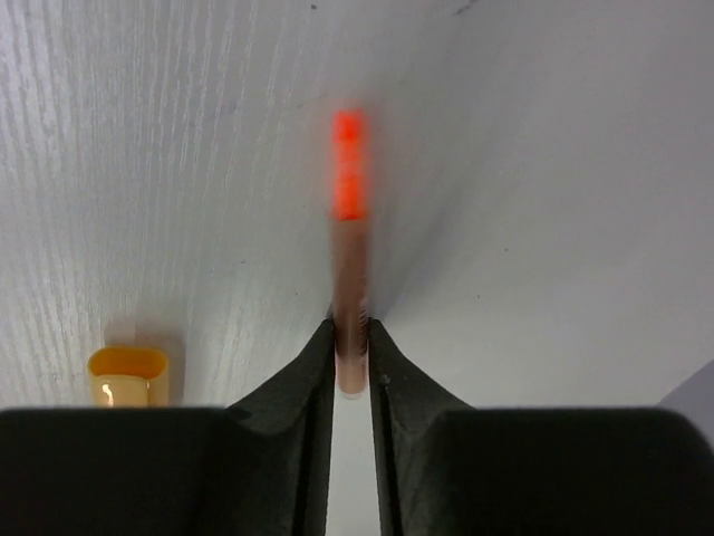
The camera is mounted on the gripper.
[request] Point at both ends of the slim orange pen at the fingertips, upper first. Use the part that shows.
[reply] (349, 109) and (350, 396)
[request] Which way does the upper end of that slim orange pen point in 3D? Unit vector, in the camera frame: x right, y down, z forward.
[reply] [0.01, -0.83, -0.55]
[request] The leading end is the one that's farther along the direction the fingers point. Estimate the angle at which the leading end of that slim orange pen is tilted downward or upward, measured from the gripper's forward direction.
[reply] 74° up
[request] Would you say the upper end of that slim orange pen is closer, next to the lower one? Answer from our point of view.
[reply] yes
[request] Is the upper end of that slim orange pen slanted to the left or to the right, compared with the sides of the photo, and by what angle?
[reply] 0°
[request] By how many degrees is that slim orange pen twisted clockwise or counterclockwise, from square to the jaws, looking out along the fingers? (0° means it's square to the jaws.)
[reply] 1° CW
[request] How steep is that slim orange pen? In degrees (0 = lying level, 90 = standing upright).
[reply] 6°
